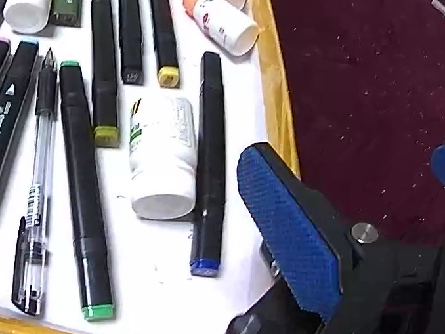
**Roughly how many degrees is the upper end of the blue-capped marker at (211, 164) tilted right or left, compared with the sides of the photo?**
Right by 1°

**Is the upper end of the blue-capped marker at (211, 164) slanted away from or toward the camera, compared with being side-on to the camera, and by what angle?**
Away by 33°

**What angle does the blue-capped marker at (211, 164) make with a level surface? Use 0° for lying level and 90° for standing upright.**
1°

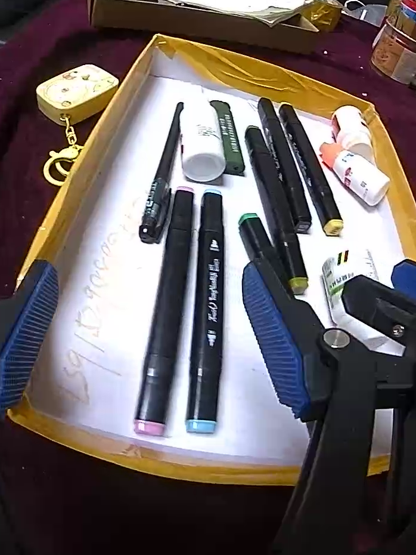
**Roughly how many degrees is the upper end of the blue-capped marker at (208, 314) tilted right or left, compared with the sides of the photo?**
Right by 3°

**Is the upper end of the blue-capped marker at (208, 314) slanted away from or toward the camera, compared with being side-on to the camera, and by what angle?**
Away by 25°

